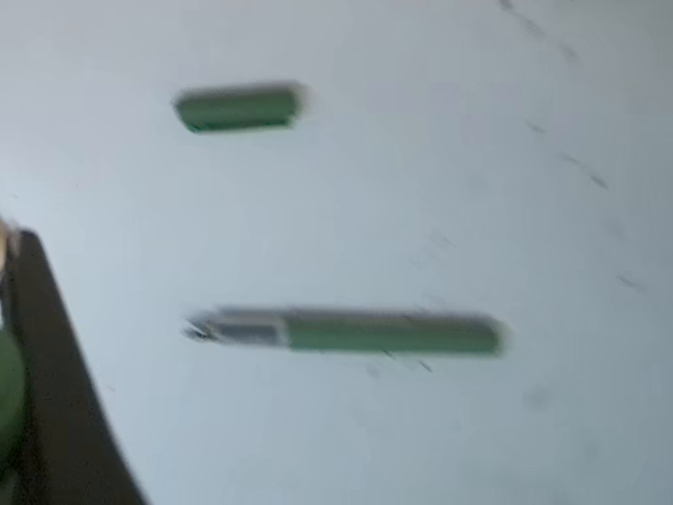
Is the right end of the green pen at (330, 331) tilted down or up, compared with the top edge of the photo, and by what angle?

3 degrees down.

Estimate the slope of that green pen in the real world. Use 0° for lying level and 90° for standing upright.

1 degree.

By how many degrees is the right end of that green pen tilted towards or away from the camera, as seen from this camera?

4 degrees away.

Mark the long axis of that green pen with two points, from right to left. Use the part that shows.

(503, 339) and (184, 324)

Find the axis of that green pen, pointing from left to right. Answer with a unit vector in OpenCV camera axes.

[0.99, -0.10, 0.10]

